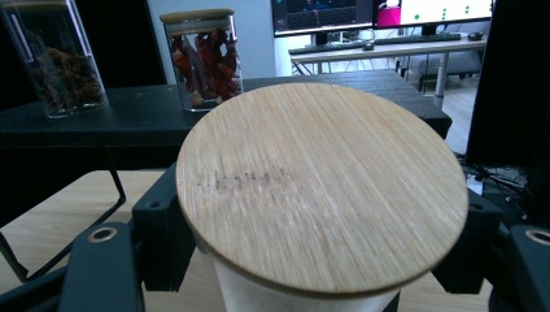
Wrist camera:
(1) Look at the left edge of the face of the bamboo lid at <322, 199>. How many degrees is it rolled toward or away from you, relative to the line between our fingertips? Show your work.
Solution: Normal (right, down, forward): [0.01, -0.74, -0.67]
Line between the fingertips: [1.00, 0.01, 0.01]
Result: 0 deg.
